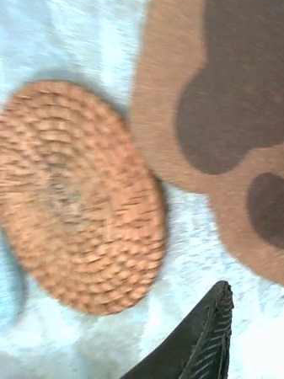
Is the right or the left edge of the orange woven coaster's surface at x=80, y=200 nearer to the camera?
Right.
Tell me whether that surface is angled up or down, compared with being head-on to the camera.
Down.
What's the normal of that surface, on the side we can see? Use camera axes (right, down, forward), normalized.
[-0.68, 0.25, -0.69]
